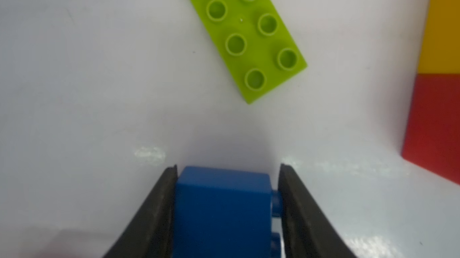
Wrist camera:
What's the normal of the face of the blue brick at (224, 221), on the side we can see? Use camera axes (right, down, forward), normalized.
(-0.07, 0.07, -0.99)
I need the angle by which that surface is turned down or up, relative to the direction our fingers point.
40 degrees up.
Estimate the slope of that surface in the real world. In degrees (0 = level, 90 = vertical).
10 degrees.
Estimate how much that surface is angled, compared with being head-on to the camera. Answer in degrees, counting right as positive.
-6
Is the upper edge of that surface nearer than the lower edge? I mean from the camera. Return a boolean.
True
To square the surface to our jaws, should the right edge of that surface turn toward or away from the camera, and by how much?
Turn it 4 degrees away from the camera.
